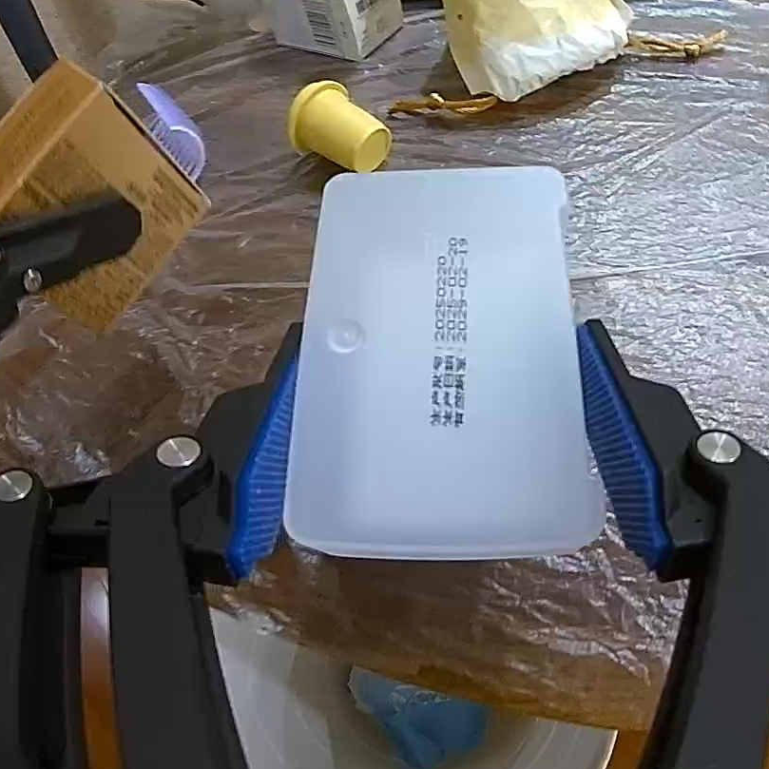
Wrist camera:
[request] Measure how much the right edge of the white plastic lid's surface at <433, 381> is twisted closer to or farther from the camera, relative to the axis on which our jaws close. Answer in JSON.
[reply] {"direction": "closer", "degrees": 2}
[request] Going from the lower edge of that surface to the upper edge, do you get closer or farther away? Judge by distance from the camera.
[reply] farther away
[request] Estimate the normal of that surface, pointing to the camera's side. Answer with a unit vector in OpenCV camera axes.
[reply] (-0.14, -0.31, -0.94)
